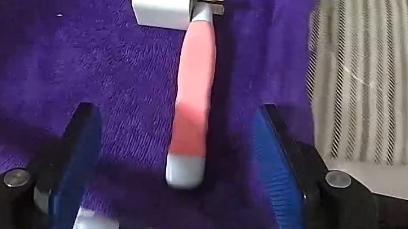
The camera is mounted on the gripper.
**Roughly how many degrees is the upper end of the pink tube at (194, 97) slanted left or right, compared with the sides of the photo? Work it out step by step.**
Ends: upper (203, 4); lower (184, 189)
Result: Right by 6 degrees.

